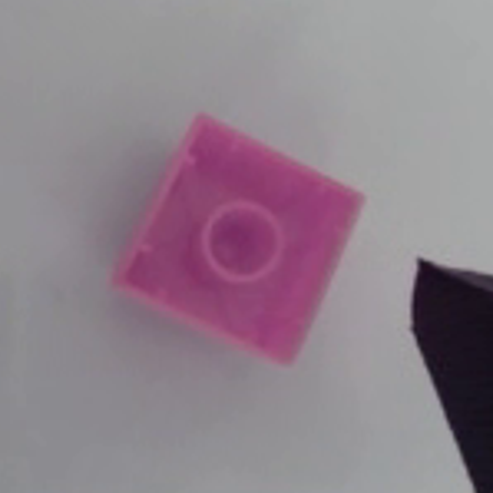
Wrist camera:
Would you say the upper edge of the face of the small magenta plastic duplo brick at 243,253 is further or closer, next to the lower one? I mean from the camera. Further
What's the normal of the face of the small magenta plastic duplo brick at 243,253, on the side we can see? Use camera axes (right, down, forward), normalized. (0.09, -0.15, -0.98)
